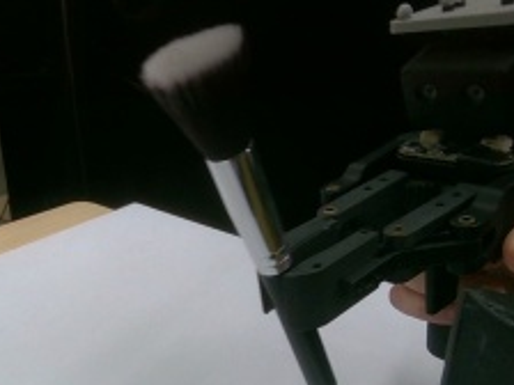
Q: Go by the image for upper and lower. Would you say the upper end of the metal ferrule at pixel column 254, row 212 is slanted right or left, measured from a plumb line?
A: Left
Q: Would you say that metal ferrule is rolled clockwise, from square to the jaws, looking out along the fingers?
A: Nope
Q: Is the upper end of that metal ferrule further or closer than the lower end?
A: Closer
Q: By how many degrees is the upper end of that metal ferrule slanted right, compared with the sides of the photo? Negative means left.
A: -22
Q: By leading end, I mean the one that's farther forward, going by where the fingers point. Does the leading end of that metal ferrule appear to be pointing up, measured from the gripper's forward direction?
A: Nope
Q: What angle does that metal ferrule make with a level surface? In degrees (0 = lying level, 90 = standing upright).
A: 60 degrees
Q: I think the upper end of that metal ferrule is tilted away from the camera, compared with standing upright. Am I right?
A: Nope
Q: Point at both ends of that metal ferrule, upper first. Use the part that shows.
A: column 229, row 151 and column 278, row 273
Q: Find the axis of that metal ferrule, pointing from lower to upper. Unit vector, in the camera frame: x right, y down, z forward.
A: x=-0.31, y=-0.79, z=-0.53
